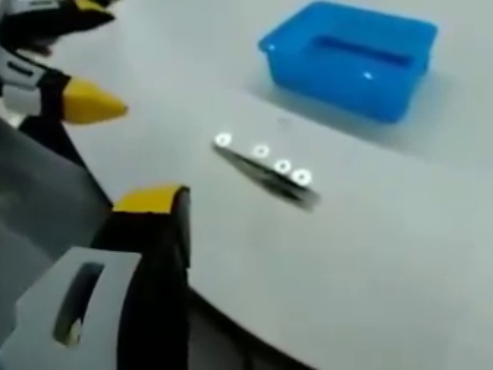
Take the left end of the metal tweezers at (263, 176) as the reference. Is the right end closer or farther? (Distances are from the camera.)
closer
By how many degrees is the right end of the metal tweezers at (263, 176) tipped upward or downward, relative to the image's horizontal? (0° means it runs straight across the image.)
down by 30°
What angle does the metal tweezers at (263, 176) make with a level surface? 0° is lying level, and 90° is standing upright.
0°
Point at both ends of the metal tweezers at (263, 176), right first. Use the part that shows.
(315, 204) and (214, 145)
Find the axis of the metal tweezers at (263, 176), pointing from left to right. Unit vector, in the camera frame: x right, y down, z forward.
[0.71, 0.45, -0.54]
